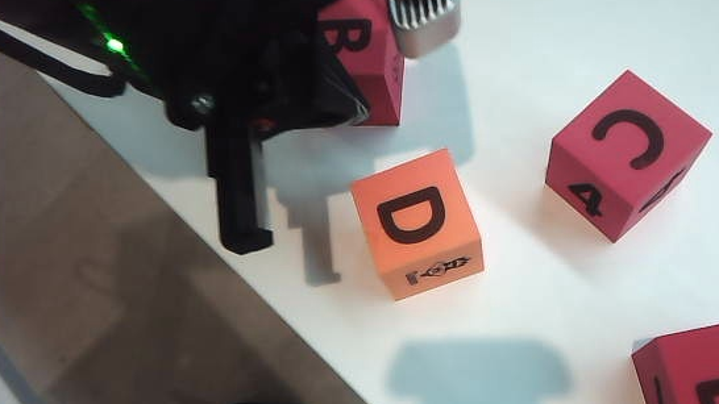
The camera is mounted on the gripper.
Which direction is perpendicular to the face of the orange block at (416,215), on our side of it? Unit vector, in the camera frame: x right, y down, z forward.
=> [-0.22, -0.39, -0.89]
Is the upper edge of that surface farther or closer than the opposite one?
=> Farther
